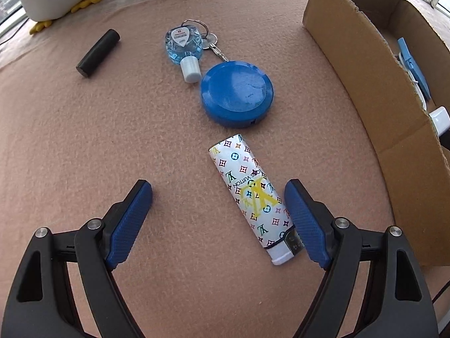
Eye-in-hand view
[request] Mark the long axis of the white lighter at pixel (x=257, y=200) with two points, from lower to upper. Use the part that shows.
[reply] (x=290, y=259) and (x=223, y=140)
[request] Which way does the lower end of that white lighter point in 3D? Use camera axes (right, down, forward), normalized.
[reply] [0.47, 0.87, -0.15]
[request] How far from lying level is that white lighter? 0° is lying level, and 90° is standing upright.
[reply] 2°
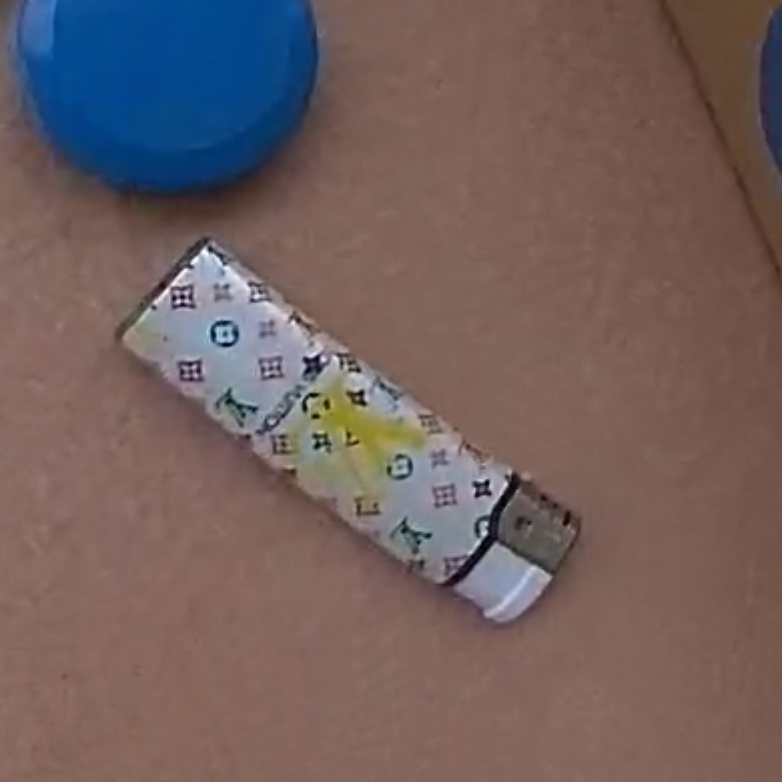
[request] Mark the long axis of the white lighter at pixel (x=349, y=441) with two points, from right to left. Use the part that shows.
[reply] (x=549, y=584) and (x=160, y=283)
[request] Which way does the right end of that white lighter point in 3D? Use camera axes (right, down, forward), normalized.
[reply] [0.75, 0.63, 0.22]
